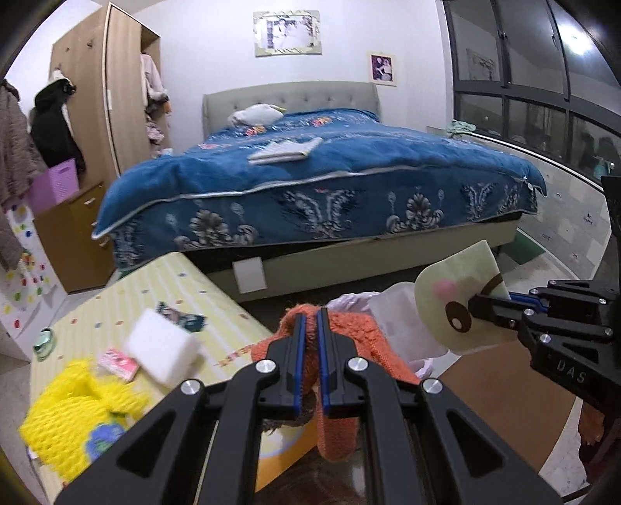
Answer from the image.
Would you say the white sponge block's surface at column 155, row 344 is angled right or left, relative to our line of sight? Left
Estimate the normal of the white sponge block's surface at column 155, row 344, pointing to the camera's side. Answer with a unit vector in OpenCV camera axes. (-0.14, -0.65, -0.74)
